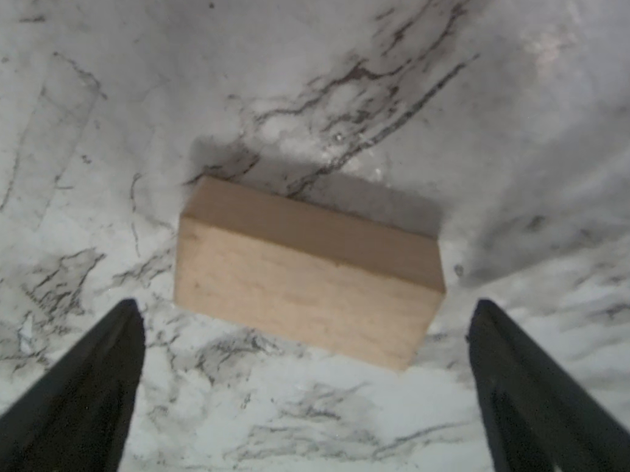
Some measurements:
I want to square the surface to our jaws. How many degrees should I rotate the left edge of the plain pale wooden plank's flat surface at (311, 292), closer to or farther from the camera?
Turn it 9° closer to the camera.
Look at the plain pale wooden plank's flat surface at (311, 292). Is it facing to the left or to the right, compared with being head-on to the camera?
To the left.
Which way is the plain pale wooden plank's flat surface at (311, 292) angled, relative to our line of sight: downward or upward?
Downward.
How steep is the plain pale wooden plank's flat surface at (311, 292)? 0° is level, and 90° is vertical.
1°.
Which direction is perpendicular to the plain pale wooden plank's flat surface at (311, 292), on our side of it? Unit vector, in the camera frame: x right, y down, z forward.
x=-0.13, y=0.68, z=-0.72
